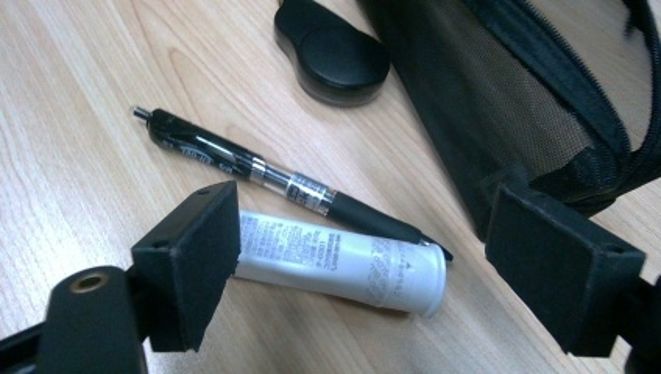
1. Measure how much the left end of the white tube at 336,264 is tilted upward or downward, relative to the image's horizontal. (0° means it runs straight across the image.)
up by 12°
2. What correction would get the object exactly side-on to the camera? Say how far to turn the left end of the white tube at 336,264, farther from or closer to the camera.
0°
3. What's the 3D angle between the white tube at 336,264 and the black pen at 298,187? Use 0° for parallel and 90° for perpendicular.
12°
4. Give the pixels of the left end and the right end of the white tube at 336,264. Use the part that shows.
232,241 and 444,287
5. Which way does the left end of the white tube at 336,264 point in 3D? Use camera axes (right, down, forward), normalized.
x=-0.98, y=-0.20, z=0.06
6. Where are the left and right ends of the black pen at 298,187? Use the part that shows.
129,113 and 453,255
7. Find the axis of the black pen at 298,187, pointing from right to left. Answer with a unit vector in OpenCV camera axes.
x=-0.92, y=-0.40, z=0.04
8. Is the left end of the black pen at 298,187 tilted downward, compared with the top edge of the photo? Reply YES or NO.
NO
